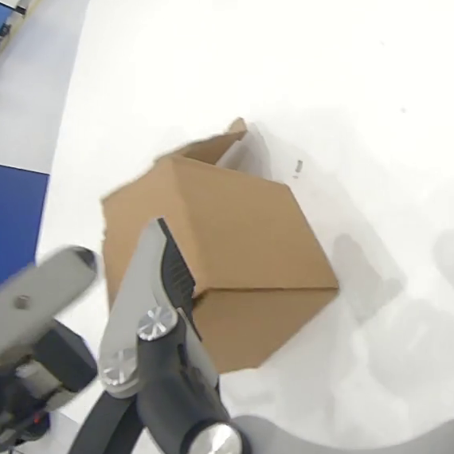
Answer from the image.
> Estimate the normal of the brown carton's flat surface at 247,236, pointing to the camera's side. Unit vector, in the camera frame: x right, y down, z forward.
[0.52, -0.63, -0.57]
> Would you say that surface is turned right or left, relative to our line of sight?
right
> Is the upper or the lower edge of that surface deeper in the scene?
upper
